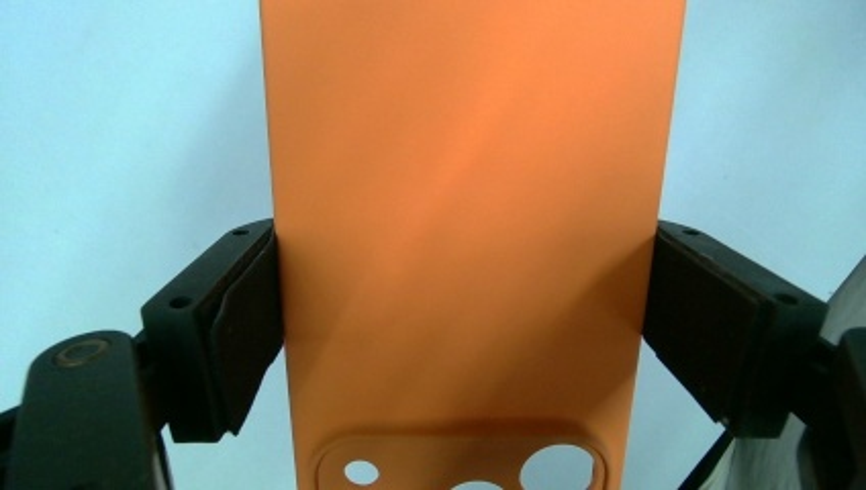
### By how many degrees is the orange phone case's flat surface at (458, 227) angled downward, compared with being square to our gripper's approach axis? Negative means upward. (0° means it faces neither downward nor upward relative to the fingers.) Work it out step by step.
Normal (right, down, forward): [0.02, 0.24, -0.97]
Fingers: [0.00, -0.30, 0.95]
Result: -4

